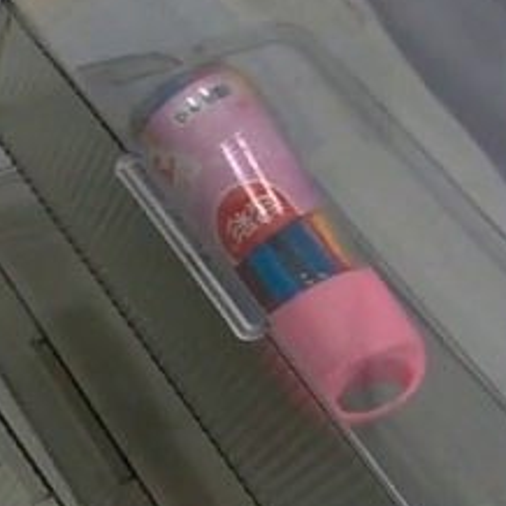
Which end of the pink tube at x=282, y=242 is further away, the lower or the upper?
The upper end
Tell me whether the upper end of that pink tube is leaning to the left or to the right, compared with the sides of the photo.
To the left
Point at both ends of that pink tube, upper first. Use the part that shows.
x=166, y=84 and x=400, y=406
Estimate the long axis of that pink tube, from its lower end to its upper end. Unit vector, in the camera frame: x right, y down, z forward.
[-0.54, -0.78, 0.32]
